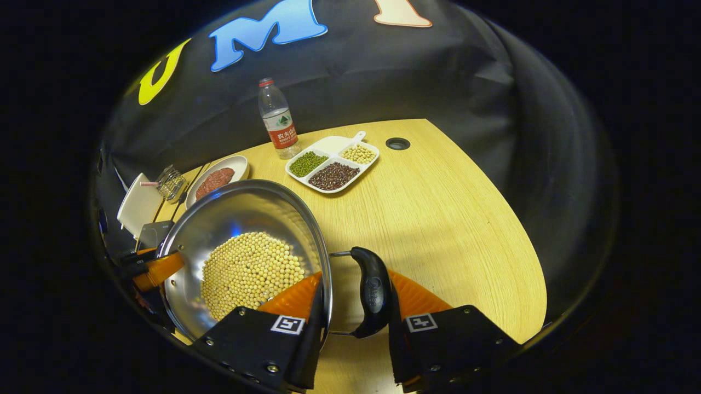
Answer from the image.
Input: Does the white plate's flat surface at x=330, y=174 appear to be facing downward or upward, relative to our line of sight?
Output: up
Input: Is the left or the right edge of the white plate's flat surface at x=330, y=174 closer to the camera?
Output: right
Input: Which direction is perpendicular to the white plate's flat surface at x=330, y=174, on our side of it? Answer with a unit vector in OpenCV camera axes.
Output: (-0.18, -0.62, -0.77)
